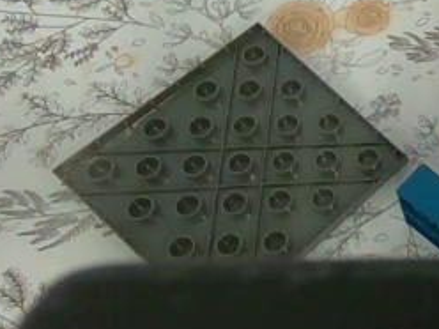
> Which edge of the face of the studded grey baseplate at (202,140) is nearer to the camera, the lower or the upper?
the lower edge
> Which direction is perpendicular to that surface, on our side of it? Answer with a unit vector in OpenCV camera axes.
[-0.27, -0.29, -0.92]
